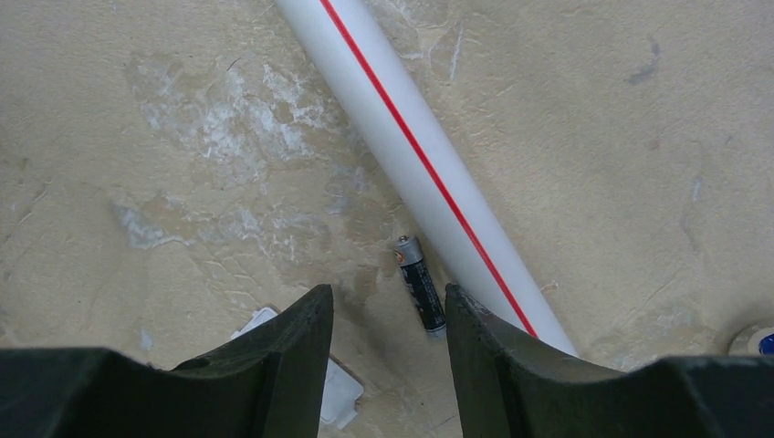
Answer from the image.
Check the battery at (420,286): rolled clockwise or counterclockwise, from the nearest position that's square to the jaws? counterclockwise
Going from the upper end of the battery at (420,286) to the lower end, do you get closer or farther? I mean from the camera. farther
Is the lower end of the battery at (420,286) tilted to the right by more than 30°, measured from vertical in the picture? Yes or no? no
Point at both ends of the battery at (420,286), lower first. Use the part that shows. (440,339) and (401,236)
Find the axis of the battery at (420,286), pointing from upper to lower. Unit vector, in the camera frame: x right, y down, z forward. (0.35, 0.93, 0.14)
